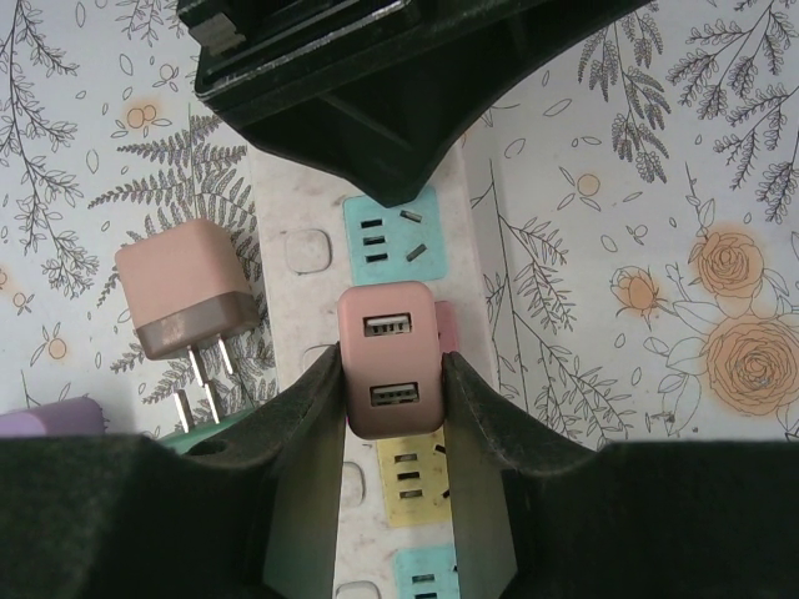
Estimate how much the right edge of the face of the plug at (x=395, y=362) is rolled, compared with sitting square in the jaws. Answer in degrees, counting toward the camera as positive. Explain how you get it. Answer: Normal (right, down, forward): x=0.00, y=-0.07, z=-1.00
Line between the fingertips: x=1.00, y=0.00, z=-0.01
Result: -1
